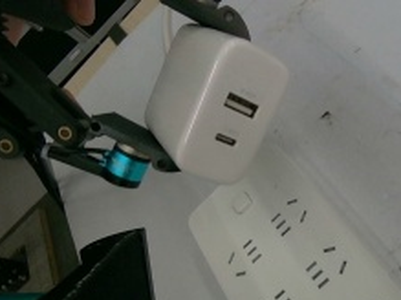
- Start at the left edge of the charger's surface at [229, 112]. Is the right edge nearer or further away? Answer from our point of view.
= Further away
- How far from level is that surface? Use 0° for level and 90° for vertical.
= 69°
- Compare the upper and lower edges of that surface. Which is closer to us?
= The upper edge
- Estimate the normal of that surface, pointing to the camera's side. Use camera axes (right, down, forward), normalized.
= x=0.17, y=0.29, z=-0.94
